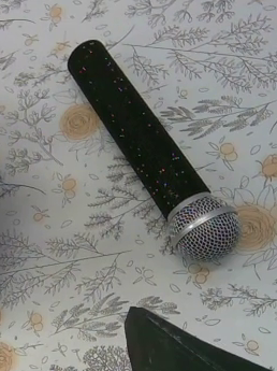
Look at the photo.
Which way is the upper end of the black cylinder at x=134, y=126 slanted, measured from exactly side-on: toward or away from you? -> away
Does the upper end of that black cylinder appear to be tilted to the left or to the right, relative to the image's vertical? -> left
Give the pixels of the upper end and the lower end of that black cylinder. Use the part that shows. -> x=78, y=46 and x=187, y=205
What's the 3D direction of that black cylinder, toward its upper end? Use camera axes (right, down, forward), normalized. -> [-0.50, -0.78, 0.39]
